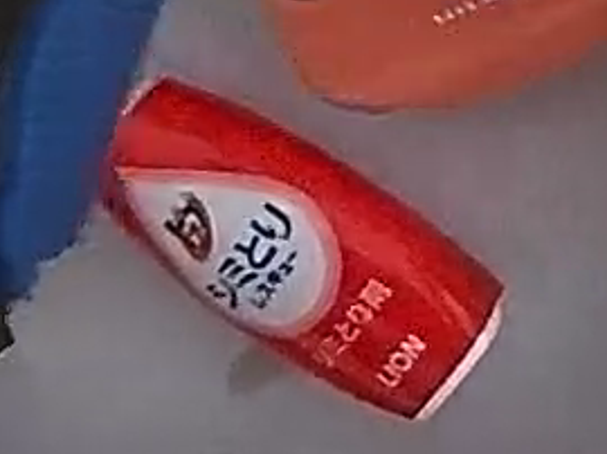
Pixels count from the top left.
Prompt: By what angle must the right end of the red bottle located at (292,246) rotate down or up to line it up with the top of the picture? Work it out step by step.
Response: Ends: right (469,371); left (123,111)
Result: Turn it up by 37°

